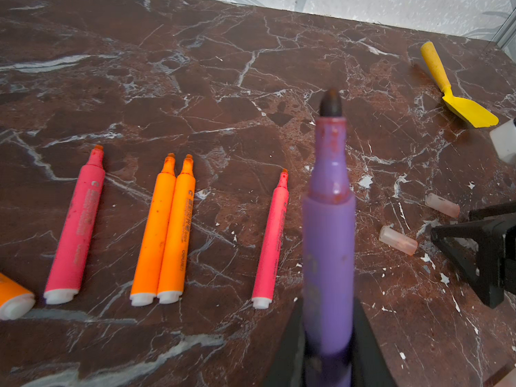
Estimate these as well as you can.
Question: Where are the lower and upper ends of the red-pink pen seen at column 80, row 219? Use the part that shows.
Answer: column 59, row 303 and column 98, row 145

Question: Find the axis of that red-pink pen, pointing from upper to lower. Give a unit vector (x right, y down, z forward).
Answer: [0.12, 0.87, -0.48]

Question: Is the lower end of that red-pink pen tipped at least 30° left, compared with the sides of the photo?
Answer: No.

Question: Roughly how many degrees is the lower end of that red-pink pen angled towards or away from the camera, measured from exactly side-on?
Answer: Towards by 26°.

